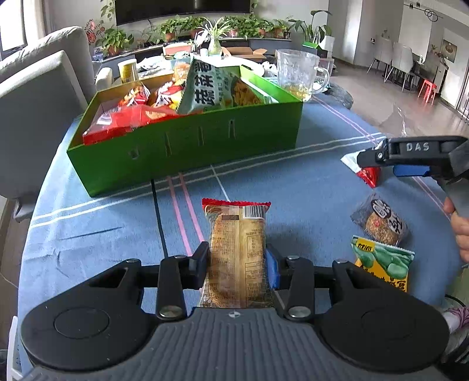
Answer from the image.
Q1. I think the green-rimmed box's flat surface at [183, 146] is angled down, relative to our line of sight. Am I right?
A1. yes

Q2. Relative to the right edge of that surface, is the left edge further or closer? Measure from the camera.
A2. closer

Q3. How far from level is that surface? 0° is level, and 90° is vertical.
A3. 89 degrees

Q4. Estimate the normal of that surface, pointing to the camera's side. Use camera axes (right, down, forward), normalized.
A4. x=0.35, y=0.66, z=-0.67

